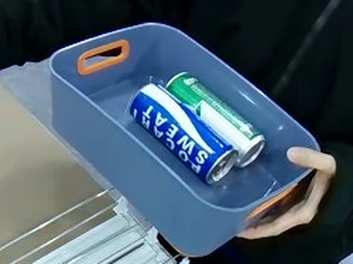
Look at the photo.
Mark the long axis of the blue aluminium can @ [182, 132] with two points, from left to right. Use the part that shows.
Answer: [137, 93] and [227, 173]
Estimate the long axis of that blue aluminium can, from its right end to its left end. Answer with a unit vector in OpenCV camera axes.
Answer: [-0.68, -0.62, 0.40]
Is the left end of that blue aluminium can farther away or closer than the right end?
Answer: farther away
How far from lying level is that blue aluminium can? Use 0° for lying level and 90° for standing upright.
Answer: 2°
